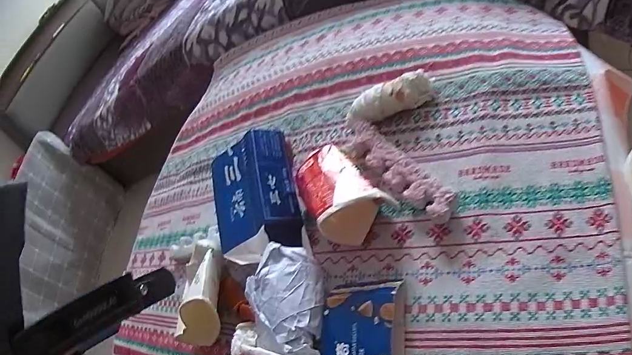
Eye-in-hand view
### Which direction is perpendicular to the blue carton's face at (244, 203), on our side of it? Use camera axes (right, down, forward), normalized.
(-0.58, -0.36, -0.73)

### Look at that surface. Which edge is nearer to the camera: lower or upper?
The lower edge.

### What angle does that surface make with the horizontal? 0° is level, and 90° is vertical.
8 deg.

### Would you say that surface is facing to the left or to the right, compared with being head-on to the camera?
To the left.

